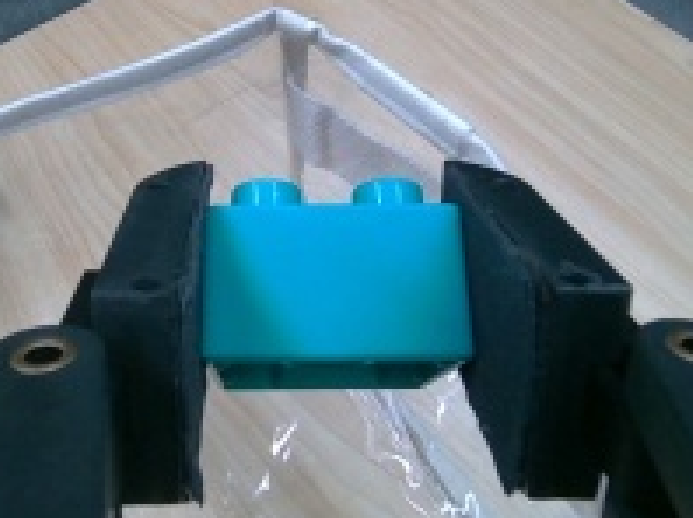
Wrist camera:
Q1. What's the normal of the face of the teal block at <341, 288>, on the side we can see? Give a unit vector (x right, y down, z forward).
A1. [0.14, -0.26, -0.96]

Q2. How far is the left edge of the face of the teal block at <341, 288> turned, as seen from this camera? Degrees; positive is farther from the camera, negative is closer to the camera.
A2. -8

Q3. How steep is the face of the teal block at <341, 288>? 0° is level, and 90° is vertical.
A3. 16 degrees.

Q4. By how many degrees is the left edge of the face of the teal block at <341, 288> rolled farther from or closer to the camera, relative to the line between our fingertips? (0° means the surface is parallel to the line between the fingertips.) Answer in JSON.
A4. {"direction": "closer", "degrees": 1}

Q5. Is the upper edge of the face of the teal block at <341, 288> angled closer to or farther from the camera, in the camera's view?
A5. Farther.

